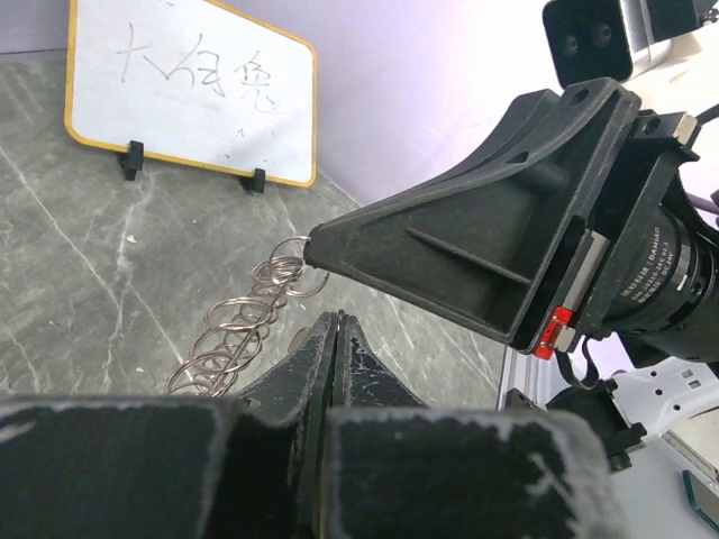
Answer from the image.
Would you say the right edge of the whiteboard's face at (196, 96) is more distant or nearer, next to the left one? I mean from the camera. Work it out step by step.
Normal (right, down, forward): [0.65, -0.06, -0.76]
Result: More distant

